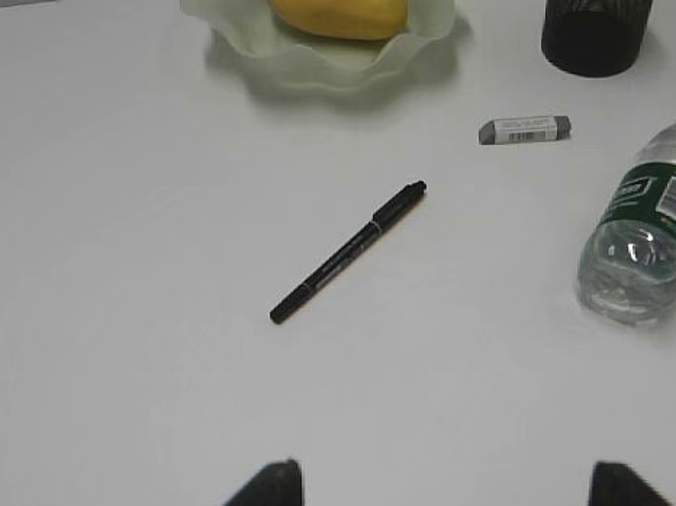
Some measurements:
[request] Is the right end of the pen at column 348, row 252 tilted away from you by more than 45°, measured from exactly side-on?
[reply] no
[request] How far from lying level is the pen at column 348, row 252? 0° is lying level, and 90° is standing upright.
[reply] 1°
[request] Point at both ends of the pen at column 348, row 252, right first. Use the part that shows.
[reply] column 424, row 183 and column 272, row 321
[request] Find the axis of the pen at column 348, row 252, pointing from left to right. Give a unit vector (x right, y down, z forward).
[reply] (0.68, -0.61, 0.41)
